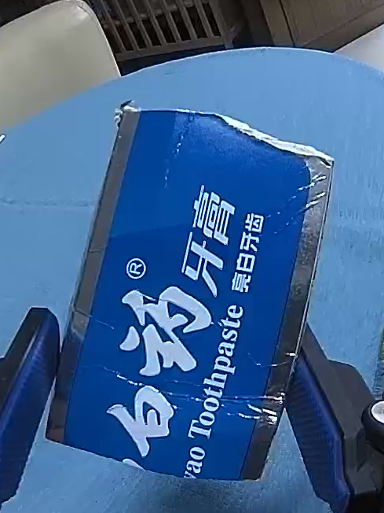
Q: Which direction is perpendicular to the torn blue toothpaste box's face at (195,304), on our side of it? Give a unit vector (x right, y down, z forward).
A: x=-0.08, y=-0.08, z=-0.99
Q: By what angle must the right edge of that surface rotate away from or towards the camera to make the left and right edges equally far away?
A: turn it 4 degrees away from the camera
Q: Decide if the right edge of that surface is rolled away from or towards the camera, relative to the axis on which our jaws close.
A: towards
